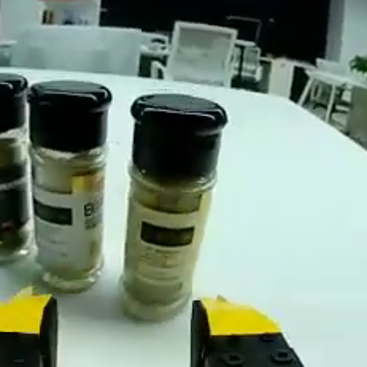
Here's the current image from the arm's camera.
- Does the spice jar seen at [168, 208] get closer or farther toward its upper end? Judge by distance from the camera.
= closer
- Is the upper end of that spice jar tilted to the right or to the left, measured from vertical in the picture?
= to the right
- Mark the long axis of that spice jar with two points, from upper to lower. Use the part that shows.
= [183, 95] and [149, 320]
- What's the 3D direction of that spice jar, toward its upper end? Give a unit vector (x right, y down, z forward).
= (0.14, -0.91, -0.40)
